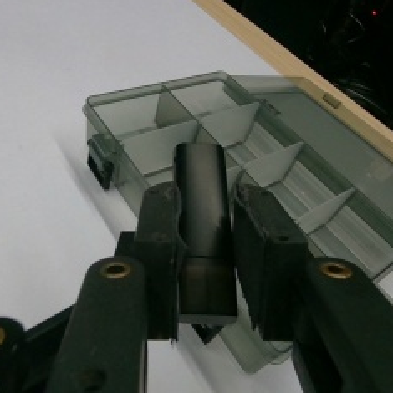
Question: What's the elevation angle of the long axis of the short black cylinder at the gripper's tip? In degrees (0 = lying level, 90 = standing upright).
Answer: 9 deg

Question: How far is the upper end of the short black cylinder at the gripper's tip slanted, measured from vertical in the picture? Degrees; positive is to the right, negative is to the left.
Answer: -4

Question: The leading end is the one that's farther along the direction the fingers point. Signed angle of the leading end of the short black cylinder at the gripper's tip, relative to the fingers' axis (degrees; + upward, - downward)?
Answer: 41

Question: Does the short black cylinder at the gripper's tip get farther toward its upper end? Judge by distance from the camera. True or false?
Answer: true

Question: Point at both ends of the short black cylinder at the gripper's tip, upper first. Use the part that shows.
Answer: (200, 143) and (213, 325)

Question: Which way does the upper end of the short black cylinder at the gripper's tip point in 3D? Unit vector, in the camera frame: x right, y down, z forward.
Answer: x=-0.05, y=-0.86, z=0.50

